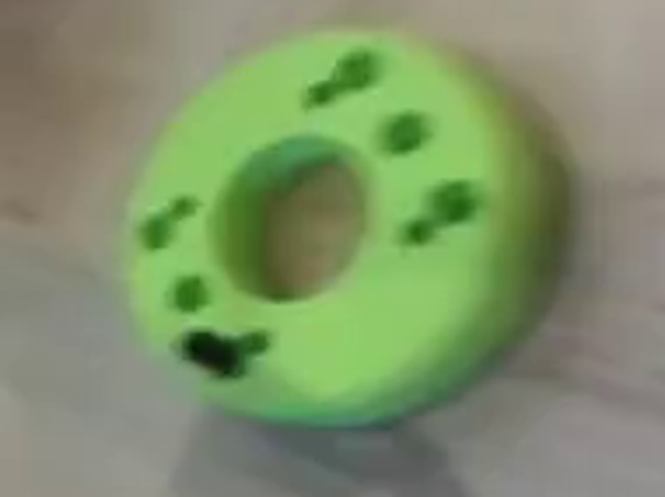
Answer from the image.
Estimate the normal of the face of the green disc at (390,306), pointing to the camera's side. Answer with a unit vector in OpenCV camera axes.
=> x=-0.49, y=-0.24, z=-0.84
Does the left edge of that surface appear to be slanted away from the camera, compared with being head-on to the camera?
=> Yes.
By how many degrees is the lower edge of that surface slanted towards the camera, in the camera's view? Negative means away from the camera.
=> 14
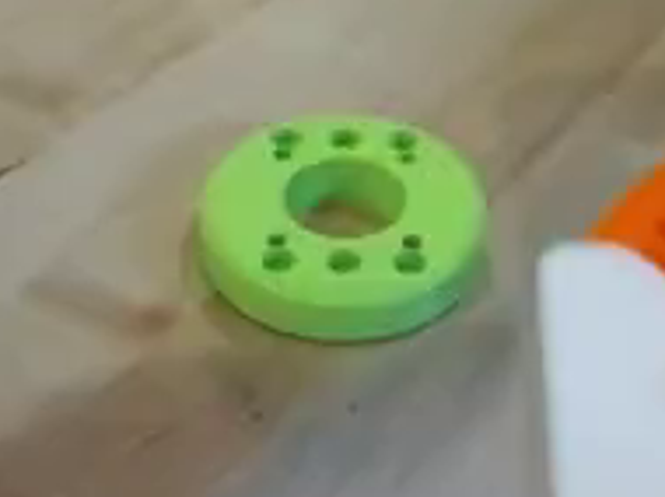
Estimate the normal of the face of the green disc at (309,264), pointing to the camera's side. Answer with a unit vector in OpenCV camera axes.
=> x=0.02, y=-0.71, z=-0.70
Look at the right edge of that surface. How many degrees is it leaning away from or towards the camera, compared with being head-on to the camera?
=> 1 deg away.
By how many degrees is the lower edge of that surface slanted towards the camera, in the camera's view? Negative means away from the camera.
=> 45
